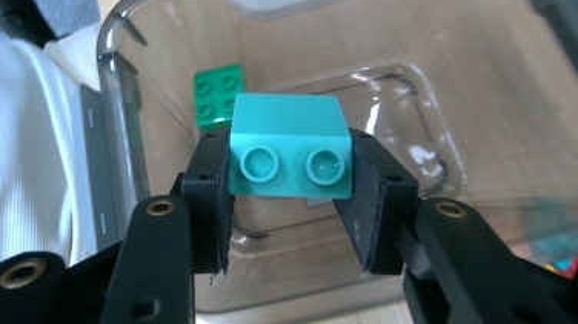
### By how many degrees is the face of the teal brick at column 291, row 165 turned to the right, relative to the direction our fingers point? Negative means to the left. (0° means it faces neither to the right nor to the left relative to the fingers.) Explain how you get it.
Normal (right, down, forward): (0.06, 0.21, -0.98)
Fingers: (-0.11, -0.37, 0.92)
Result: -3

